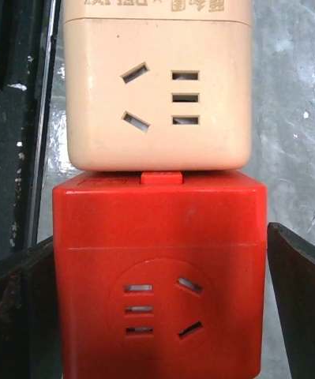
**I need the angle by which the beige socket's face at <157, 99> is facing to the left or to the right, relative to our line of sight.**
Left by 2°

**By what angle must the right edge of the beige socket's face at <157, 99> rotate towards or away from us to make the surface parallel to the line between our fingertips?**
Turn it towards us by 4°

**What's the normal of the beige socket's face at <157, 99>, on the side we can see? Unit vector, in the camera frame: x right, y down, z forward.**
x=-0.04, y=0.09, z=-1.00

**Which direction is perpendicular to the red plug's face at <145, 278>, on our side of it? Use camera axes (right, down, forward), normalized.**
x=-0.03, y=0.12, z=-0.99

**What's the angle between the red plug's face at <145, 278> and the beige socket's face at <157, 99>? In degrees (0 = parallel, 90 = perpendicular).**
2°

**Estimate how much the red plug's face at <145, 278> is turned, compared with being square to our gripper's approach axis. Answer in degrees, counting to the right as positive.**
6

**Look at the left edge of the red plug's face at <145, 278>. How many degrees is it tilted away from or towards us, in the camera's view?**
Away by 3°

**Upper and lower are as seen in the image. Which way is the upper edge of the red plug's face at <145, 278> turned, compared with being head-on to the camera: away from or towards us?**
Towards

